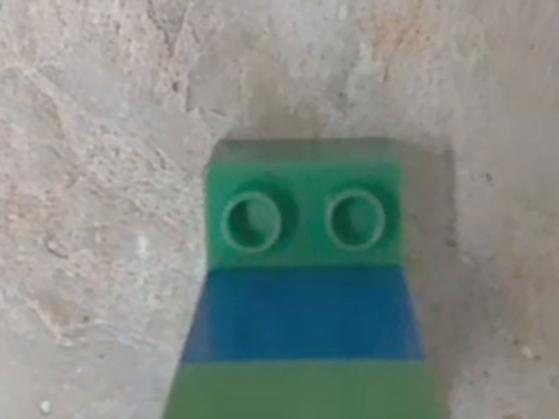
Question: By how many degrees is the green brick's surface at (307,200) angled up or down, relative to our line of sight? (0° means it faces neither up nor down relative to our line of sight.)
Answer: down by 2 degrees

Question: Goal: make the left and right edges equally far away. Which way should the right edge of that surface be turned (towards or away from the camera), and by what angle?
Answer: 0 degrees

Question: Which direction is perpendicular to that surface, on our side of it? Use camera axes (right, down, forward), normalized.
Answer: (-0.02, 0.05, -1.00)

